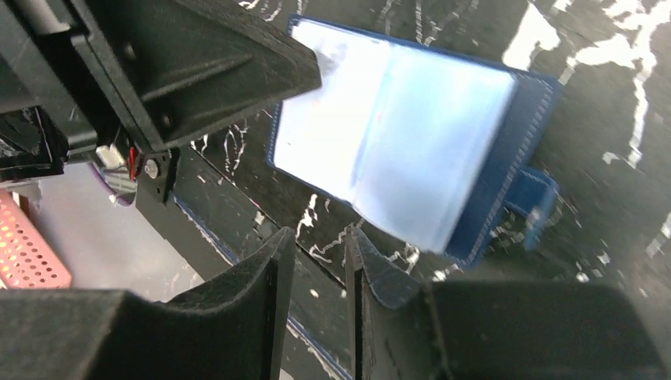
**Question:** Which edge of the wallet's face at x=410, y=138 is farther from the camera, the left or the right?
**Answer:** the left edge

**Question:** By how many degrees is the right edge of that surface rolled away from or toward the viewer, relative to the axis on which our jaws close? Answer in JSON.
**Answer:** {"direction": "toward", "degrees": 41}

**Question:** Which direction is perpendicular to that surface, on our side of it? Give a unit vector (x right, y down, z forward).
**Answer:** x=-0.64, y=0.17, z=-0.75

